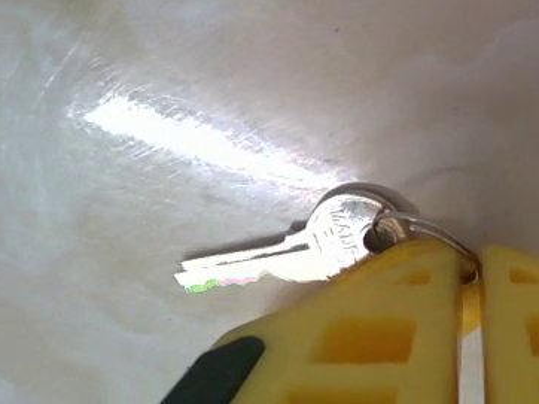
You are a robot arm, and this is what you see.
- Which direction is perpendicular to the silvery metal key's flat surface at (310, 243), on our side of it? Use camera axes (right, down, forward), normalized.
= x=-0.35, y=0.51, z=-0.78
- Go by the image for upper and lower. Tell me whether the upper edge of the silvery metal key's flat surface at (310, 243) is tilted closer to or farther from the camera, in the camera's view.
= Closer
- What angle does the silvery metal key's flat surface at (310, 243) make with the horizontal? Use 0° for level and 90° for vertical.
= 0°
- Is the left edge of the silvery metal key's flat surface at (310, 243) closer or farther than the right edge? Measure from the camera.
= Farther
